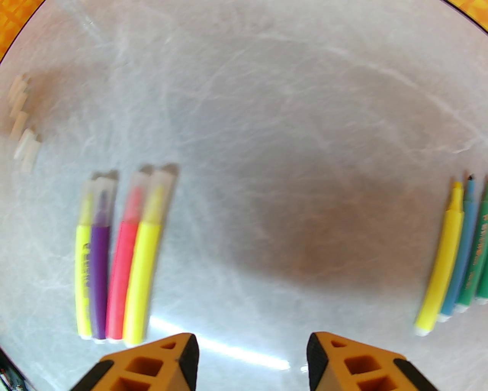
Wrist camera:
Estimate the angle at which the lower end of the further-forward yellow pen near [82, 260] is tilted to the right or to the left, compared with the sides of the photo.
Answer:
to the left by 3°
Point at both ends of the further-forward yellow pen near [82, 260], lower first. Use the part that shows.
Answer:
[84, 338] and [91, 180]
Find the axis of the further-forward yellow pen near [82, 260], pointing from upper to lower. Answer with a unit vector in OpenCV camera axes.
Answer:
(-0.10, 0.98, -0.17)
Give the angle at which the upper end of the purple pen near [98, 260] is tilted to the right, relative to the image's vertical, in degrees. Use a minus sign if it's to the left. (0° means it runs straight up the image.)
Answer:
2
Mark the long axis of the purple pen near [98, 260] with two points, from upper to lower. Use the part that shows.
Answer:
[107, 178] and [101, 341]
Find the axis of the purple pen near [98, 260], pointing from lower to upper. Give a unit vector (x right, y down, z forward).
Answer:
(0.07, -0.98, 0.19)
